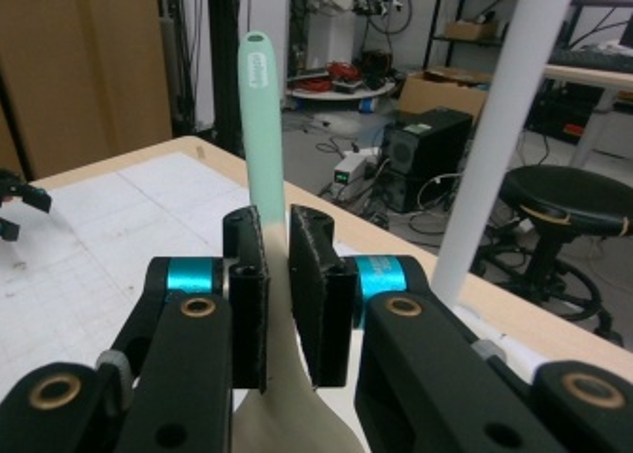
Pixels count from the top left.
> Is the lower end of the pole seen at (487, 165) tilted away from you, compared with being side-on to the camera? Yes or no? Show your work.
Ends: lower (441, 302); upper (542, 0)
Axis, upper to lower (right, down, forward): x=-0.06, y=0.81, z=0.58
Result: Yes
